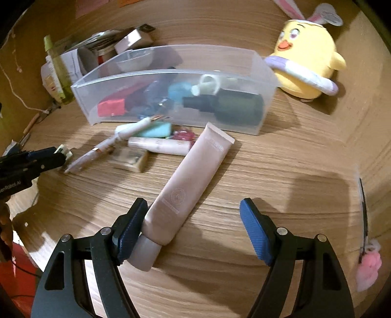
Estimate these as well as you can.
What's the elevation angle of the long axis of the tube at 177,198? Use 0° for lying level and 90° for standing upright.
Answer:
2 degrees
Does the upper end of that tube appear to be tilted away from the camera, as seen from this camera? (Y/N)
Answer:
Y
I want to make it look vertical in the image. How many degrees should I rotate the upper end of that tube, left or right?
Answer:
turn it left by 33 degrees
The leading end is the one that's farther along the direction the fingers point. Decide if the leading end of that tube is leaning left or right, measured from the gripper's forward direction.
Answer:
right
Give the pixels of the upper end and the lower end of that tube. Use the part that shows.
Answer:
221,130 and 133,265
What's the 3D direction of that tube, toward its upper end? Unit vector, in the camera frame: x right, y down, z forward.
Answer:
(0.48, -0.72, 0.50)
